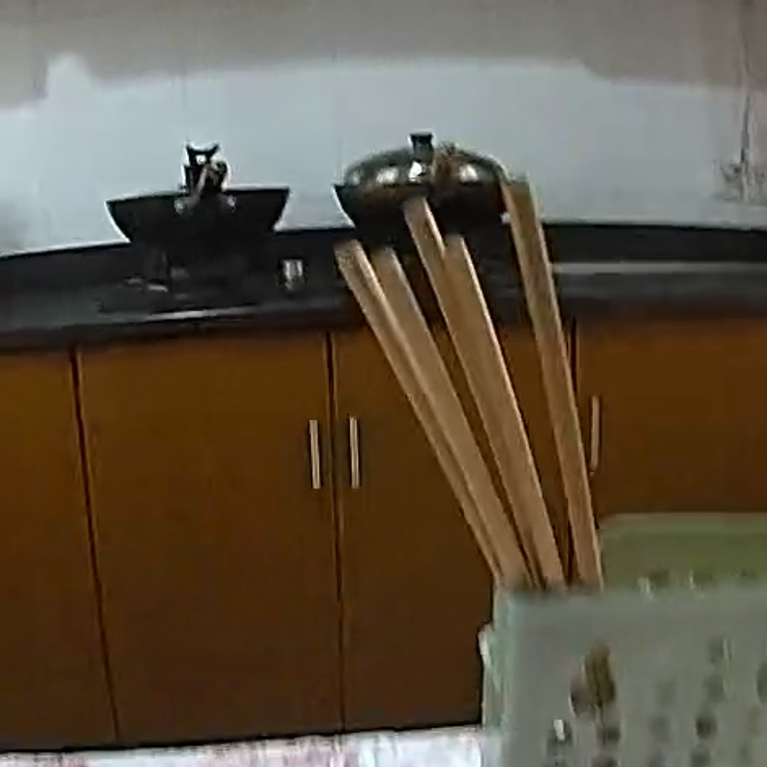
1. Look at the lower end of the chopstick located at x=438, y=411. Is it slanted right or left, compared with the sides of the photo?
Right.
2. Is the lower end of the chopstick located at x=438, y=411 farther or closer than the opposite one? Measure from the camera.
Farther.
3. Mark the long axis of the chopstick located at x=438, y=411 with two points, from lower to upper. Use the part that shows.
x=515, y=589 and x=356, y=237
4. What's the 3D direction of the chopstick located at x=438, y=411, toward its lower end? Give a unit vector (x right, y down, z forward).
(0.40, 0.85, 0.35)
